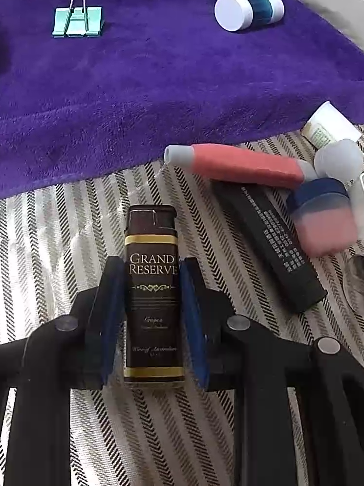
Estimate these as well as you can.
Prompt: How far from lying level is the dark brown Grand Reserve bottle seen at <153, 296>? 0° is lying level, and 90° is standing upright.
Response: 0°

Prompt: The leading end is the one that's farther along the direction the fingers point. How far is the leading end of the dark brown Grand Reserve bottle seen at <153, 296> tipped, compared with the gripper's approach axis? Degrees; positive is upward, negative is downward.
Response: 43

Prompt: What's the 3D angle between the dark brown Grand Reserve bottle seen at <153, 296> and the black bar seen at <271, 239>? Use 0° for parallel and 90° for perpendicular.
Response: 24°

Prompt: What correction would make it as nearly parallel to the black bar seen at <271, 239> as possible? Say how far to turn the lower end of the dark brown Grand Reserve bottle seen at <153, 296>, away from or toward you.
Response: 0°

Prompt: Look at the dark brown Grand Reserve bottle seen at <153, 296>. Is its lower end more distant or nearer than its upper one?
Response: nearer

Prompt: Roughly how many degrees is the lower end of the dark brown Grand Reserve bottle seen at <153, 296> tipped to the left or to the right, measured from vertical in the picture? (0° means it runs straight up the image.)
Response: right by 1°

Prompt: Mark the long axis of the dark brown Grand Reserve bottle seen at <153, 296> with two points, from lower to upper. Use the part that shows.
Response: <155, 386> and <151, 205>

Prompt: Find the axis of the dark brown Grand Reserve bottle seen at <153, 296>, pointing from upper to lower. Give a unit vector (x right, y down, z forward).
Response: (0.07, 0.93, -0.37)

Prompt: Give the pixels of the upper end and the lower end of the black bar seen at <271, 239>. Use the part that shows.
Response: <226, 174> and <314, 306>

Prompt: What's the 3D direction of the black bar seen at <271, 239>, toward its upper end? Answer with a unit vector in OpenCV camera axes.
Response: (-0.47, -0.83, 0.31)

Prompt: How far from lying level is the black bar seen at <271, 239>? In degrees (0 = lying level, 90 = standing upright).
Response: 2°

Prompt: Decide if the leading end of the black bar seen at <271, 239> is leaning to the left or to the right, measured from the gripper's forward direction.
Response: left

